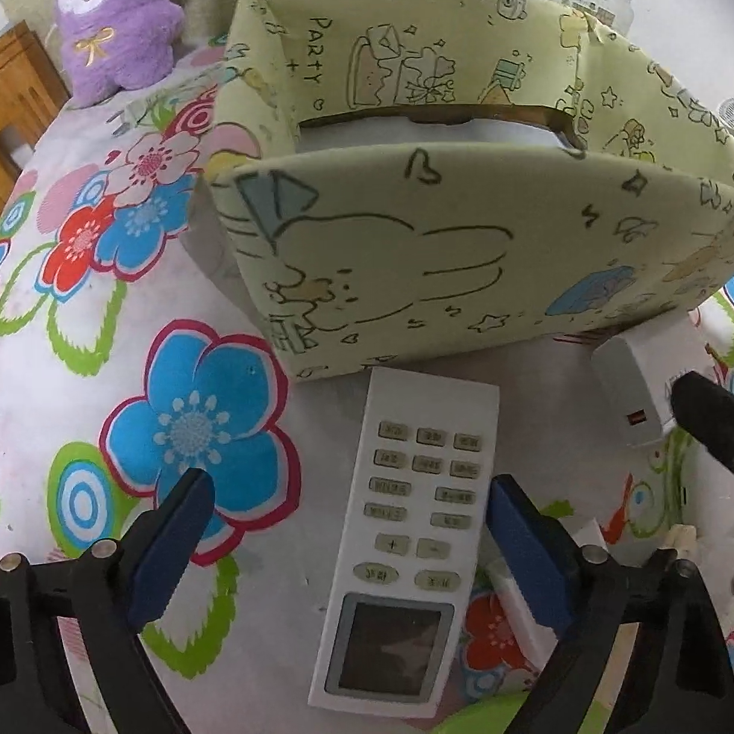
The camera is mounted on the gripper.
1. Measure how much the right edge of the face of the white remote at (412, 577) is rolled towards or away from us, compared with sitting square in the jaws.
Towards by 3°.
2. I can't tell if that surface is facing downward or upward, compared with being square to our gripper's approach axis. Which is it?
Up.
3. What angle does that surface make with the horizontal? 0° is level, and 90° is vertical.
0°.
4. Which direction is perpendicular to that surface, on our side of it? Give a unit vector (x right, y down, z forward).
[0.02, -0.32, -0.95]
